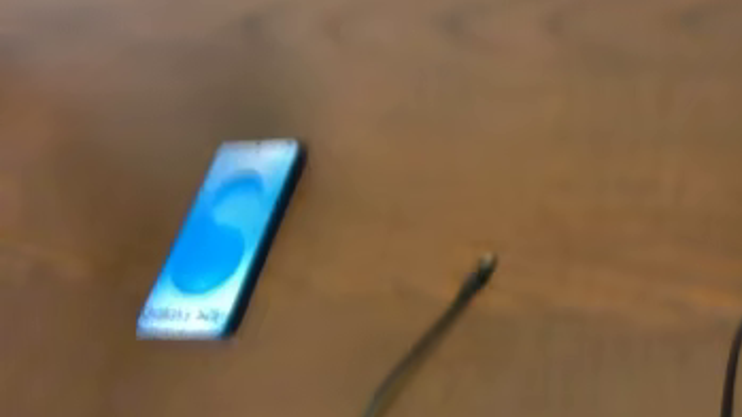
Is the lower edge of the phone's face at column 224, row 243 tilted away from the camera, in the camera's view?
No.
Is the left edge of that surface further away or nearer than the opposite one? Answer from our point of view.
Further away.
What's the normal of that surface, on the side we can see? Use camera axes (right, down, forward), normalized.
(-0.51, -0.51, -0.69)
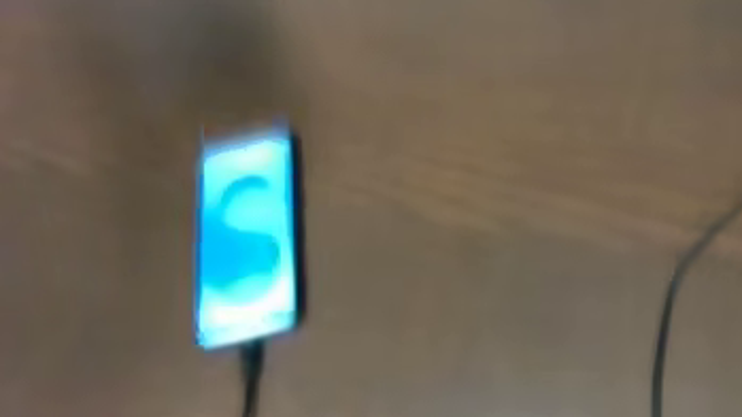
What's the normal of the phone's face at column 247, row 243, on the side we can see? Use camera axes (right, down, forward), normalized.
(-0.46, -0.34, -0.82)
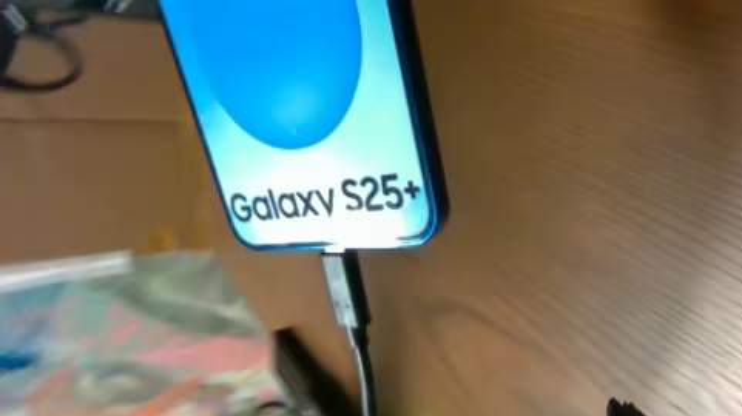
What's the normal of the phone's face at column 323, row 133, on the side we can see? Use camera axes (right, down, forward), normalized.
(-0.53, 0.37, -0.76)
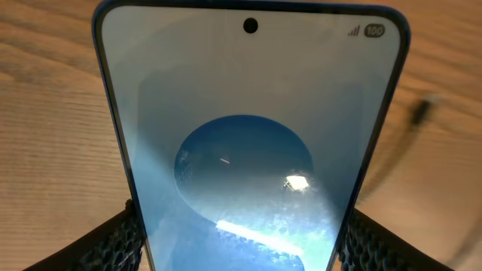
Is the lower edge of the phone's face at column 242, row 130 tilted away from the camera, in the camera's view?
Yes.
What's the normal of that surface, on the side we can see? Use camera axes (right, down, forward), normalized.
(-0.03, 0.45, -0.89)
